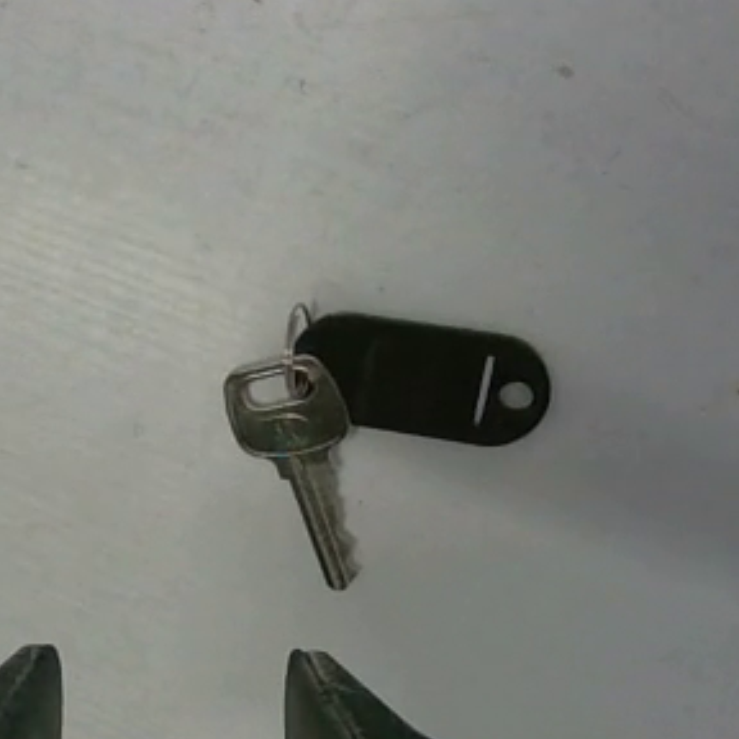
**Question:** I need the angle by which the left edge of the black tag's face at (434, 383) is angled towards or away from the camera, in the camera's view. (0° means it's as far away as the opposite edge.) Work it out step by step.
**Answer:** Normal (right, down, forward): (-0.08, 0.30, -0.95)
Result: 2 deg away from the camera

